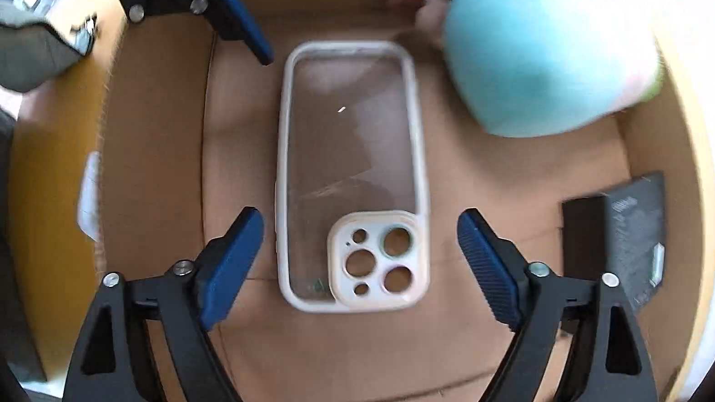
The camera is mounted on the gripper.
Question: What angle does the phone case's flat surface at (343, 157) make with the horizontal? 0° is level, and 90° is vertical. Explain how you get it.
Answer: Normal (right, down, forward): (0.03, -0.06, -1.00)
Up: (0.05, -0.09, -1.00)
Result: 2°

